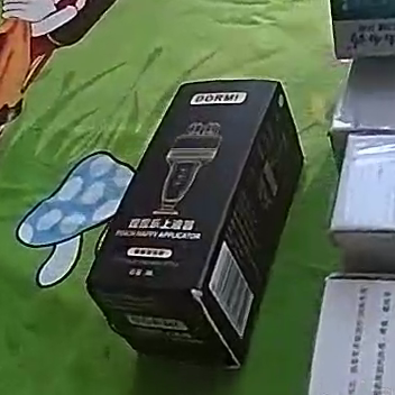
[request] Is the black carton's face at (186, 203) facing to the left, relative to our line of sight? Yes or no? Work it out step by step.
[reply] Normal (right, down, forward): [-0.35, -0.64, -0.68]
Result: yes
